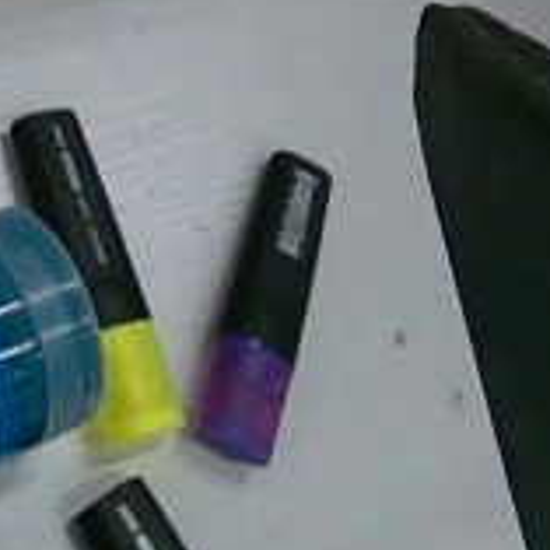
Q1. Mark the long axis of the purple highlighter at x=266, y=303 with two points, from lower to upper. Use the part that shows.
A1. x=228, y=457 and x=302, y=157

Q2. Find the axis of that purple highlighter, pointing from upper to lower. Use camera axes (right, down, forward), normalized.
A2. (-0.23, 0.85, -0.47)

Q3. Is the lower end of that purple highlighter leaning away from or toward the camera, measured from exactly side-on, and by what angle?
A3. Toward by 27 degrees.

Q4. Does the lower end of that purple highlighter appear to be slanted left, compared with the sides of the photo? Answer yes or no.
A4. Yes.

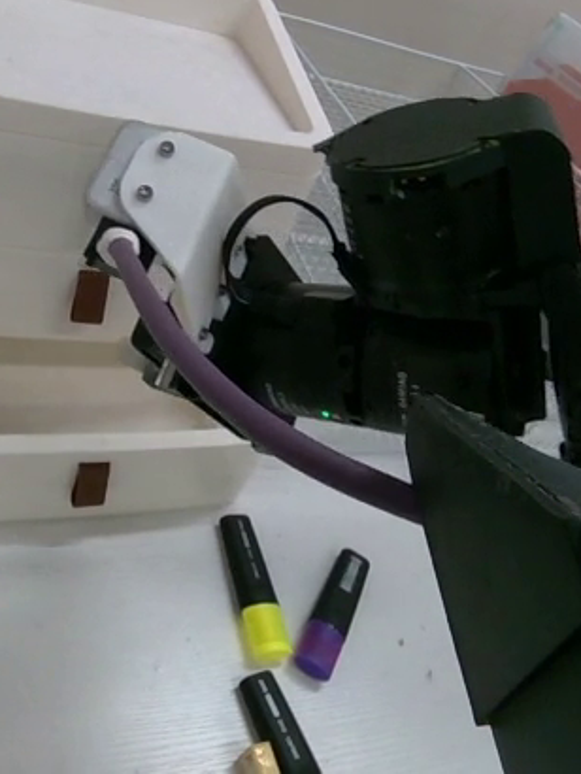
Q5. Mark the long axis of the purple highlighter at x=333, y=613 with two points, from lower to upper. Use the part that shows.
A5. x=308, y=674 and x=357, y=553

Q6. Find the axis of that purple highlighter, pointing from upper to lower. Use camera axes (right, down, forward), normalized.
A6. (-0.35, 0.52, -0.78)

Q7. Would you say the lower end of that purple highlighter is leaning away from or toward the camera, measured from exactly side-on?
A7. Toward.

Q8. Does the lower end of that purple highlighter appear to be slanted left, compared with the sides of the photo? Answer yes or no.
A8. Yes.

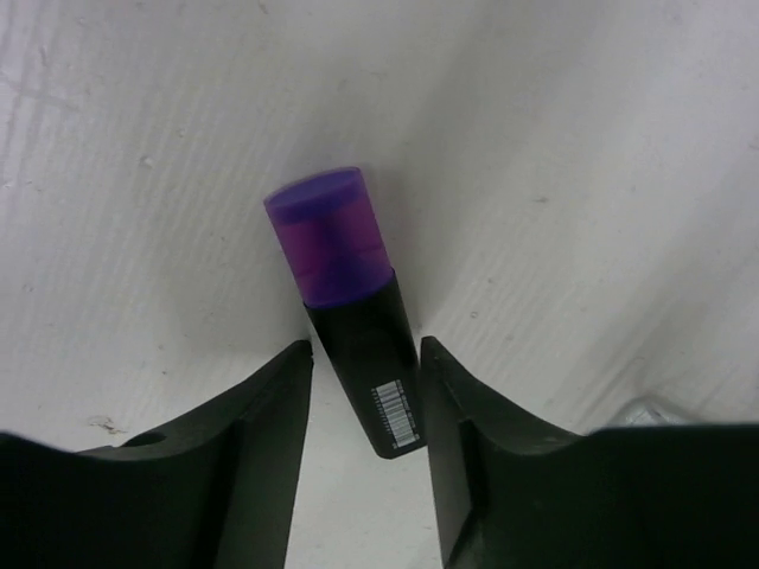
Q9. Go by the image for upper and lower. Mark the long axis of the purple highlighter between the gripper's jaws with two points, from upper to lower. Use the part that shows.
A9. x=312, y=175 and x=405, y=453

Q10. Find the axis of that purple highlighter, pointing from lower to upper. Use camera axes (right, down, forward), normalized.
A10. (-0.25, -0.84, -0.48)

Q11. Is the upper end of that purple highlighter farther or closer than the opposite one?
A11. Closer.

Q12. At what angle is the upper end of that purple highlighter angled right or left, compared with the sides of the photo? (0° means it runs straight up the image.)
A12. Left by 18 degrees.

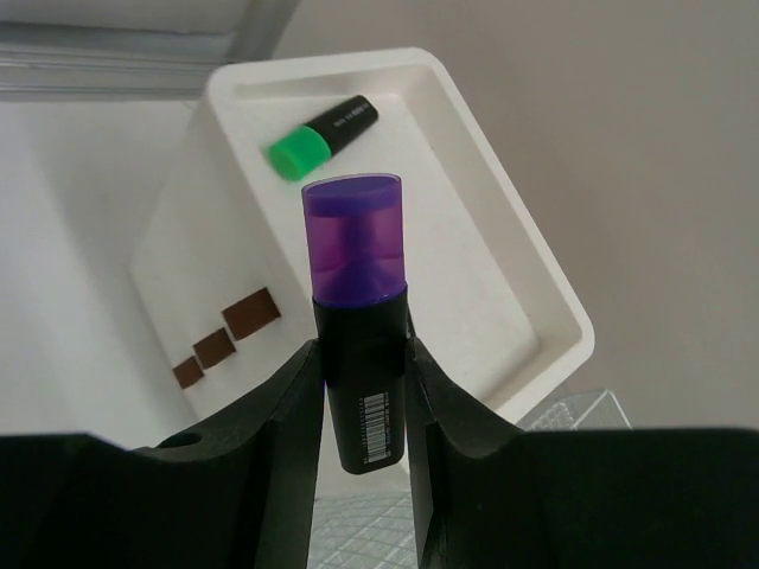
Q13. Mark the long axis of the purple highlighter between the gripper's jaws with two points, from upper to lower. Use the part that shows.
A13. x=349, y=175 and x=375, y=472

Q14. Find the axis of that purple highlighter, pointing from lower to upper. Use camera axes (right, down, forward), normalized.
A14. (-0.06, -0.89, -0.46)

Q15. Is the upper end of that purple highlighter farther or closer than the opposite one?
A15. Closer.

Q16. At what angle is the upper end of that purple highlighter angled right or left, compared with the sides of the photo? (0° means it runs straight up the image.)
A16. Left by 5 degrees.

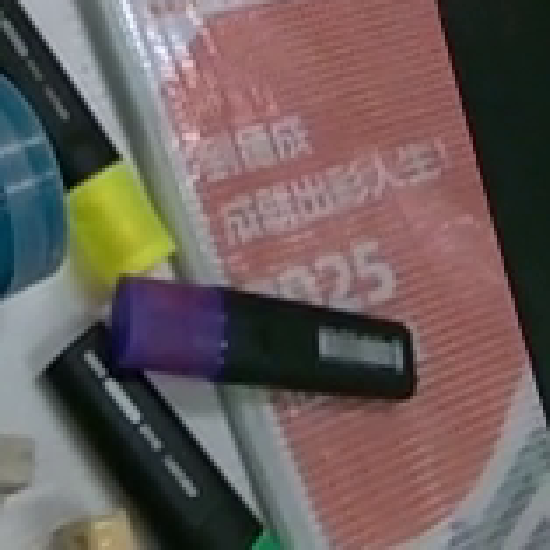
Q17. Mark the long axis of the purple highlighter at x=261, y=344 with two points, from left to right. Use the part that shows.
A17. x=111, y=321 and x=416, y=366

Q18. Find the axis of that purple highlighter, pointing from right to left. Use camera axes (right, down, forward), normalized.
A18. (-0.84, -0.11, -0.53)

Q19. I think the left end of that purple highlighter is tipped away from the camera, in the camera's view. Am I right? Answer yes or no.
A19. No.

